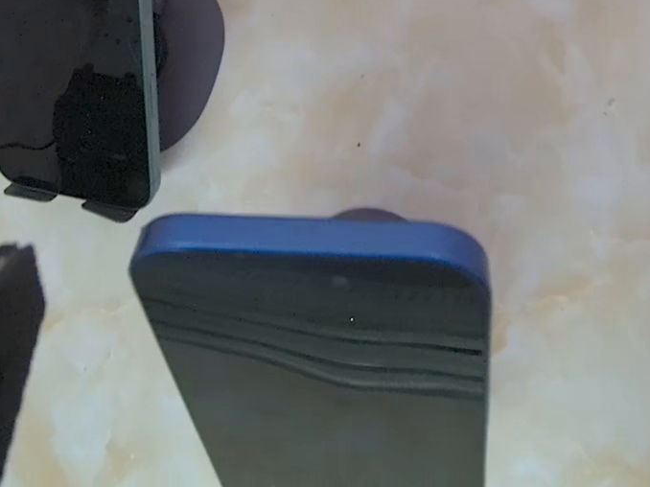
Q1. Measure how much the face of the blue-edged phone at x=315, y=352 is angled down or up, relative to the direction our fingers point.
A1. down by 4 degrees

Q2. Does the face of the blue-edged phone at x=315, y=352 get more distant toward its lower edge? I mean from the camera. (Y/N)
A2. Y

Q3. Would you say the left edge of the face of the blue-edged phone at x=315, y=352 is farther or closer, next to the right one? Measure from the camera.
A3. farther

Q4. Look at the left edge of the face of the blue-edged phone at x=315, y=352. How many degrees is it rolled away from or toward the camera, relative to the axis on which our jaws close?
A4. away by 6 degrees

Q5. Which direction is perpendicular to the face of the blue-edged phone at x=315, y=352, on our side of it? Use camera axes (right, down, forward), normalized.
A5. [-0.12, 0.83, -0.54]

